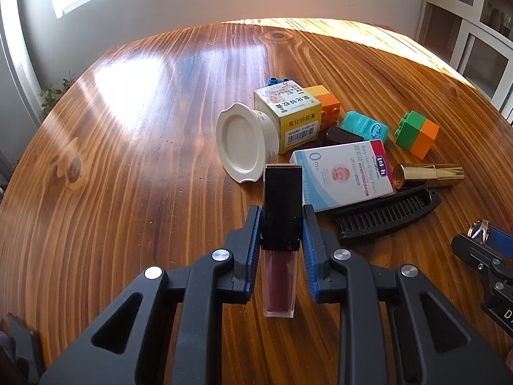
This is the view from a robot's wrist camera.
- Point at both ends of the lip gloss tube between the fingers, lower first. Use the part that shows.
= [279, 317] and [282, 163]
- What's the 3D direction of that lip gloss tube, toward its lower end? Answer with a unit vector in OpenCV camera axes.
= x=-0.01, y=0.99, z=0.12
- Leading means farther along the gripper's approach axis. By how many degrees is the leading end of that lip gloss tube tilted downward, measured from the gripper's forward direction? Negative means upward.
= -72
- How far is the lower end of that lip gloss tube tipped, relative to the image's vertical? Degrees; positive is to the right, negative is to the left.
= -1
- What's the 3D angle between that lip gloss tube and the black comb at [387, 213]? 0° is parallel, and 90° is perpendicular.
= 80 degrees.
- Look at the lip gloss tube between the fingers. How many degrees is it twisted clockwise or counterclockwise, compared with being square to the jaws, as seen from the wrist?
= 1 degree CW.
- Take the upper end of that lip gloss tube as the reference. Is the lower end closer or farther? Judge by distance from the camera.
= Farther.
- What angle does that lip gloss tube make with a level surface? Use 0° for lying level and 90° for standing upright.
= 40 degrees.
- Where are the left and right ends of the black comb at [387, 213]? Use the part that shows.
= [334, 229] and [439, 193]
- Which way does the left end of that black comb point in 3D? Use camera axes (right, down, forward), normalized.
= x=-0.99, y=0.17, z=-0.03
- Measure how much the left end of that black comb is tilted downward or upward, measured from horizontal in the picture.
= 19 degrees down.
